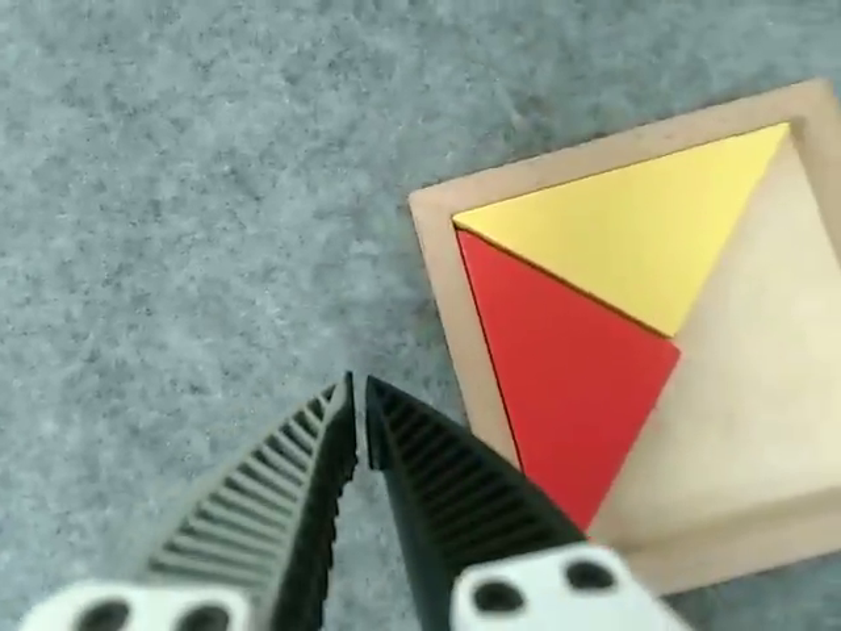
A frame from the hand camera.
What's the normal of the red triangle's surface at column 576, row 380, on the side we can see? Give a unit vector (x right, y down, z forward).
x=-0.07, y=-0.12, z=-0.99
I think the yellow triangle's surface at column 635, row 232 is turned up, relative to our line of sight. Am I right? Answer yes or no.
yes
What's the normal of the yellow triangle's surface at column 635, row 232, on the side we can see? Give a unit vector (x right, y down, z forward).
x=-0.06, y=-0.15, z=-0.99
